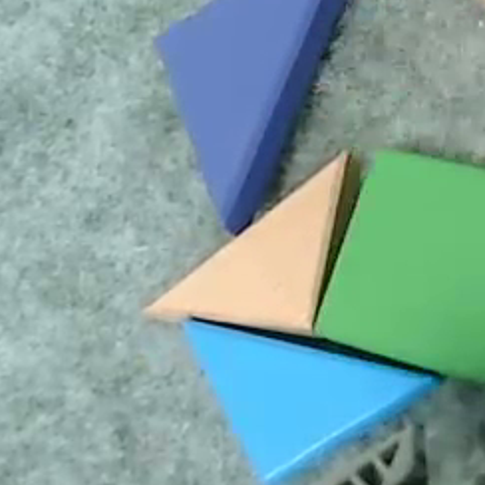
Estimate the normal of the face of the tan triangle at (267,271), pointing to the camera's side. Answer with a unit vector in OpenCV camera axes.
x=-0.54, y=-0.40, z=-0.74
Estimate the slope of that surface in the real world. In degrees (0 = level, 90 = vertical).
8°
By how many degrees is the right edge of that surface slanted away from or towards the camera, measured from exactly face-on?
35° towards the camera
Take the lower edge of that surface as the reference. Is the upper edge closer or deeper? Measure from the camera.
Deeper
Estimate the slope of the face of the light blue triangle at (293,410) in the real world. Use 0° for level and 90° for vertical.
3°
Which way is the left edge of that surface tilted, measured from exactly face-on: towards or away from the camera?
Away from the camera
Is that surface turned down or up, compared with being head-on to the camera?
Up
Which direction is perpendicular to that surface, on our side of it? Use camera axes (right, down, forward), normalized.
x=-0.49, y=-0.34, z=-0.80
